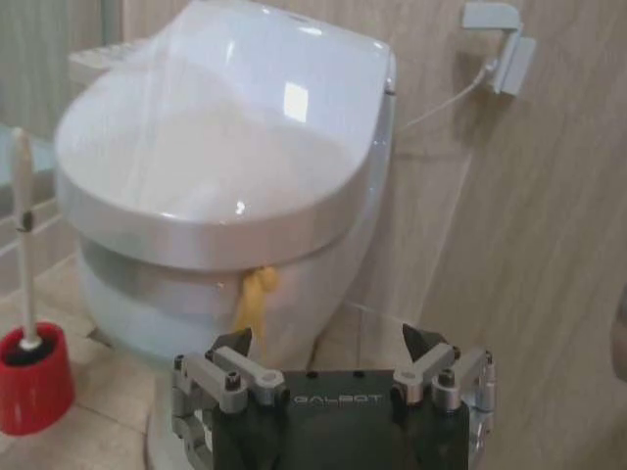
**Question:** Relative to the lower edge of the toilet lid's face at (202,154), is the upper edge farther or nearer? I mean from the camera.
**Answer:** farther

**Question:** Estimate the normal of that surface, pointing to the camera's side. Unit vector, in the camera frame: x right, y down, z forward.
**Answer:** x=0.16, y=-0.77, z=-0.62

